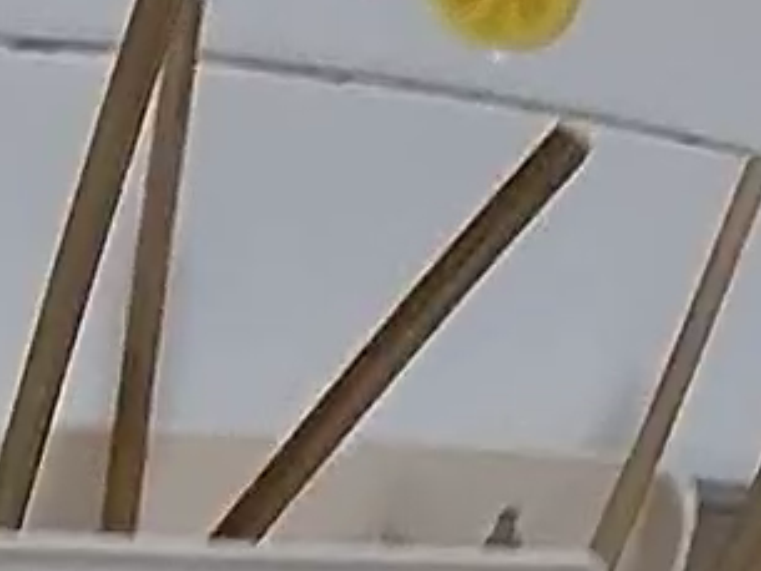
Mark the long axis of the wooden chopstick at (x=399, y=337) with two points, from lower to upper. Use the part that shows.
(x=225, y=547) and (x=577, y=132)
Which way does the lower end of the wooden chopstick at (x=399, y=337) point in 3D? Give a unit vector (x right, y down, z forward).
[-0.63, 0.77, 0.10]
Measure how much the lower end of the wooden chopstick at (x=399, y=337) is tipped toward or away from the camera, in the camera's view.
7 degrees away from the camera
